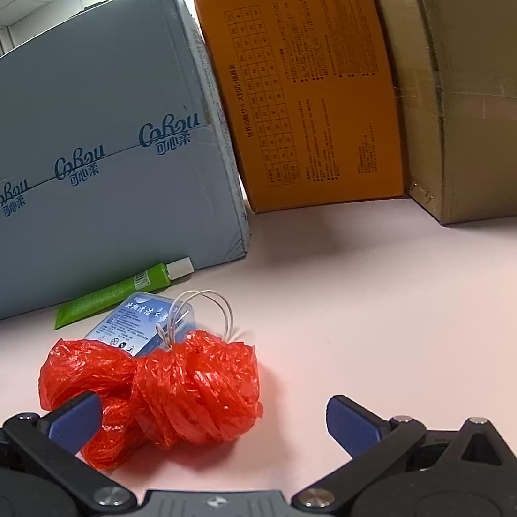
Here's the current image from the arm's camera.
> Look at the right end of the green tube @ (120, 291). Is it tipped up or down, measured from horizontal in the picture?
up
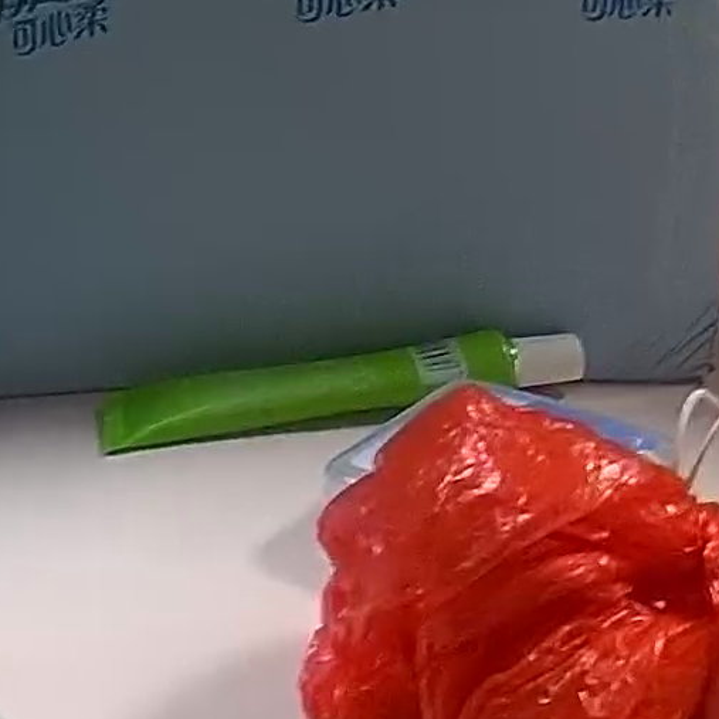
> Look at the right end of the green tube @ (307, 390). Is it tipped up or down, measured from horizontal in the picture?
up
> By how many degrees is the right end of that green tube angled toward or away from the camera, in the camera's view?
away by 5°
